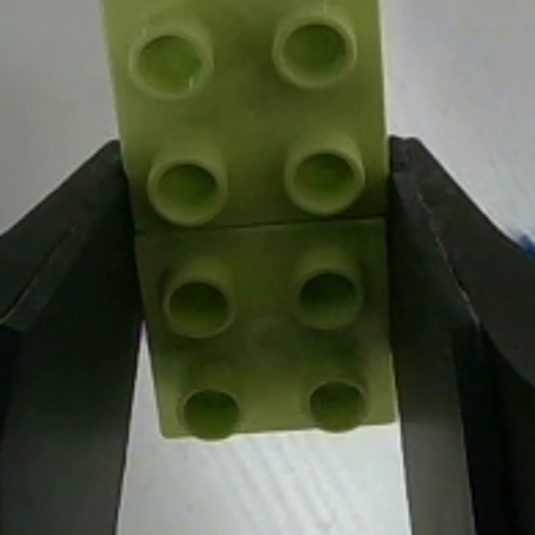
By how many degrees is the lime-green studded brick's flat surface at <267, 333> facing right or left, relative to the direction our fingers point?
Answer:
1 degree right
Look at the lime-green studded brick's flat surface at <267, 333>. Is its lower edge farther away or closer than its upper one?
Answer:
farther away
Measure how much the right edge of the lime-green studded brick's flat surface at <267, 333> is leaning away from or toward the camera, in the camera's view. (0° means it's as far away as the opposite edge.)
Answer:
1 degree toward
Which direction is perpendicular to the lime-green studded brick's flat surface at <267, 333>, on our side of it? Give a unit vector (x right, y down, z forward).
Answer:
(-0.02, 0.49, -0.87)
